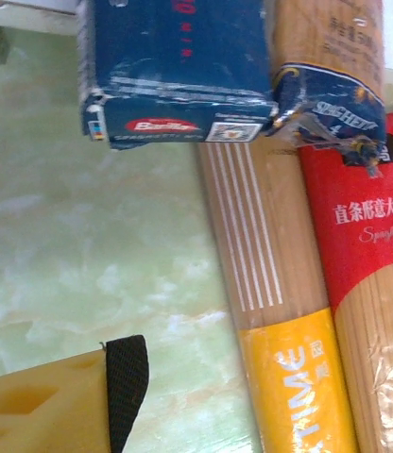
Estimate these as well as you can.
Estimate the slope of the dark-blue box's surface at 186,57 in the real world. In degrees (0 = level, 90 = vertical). 5°
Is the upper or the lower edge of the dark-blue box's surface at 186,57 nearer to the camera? The lower edge
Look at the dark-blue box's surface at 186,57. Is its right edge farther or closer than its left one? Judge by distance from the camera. Farther
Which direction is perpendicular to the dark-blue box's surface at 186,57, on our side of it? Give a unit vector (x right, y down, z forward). (0.18, -0.09, -0.98)
